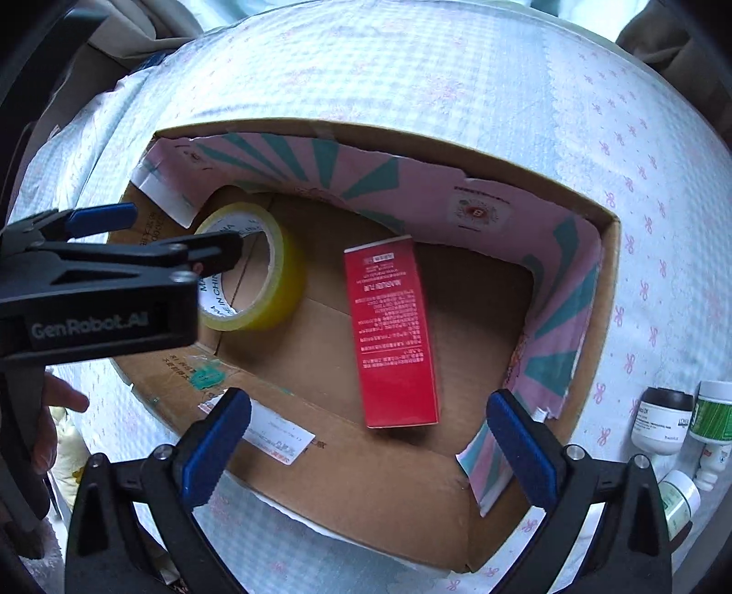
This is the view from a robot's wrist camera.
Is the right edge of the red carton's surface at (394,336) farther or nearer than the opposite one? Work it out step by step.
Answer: Normal (right, down, forward): x=-0.32, y=-0.13, z=-0.94
Result: nearer
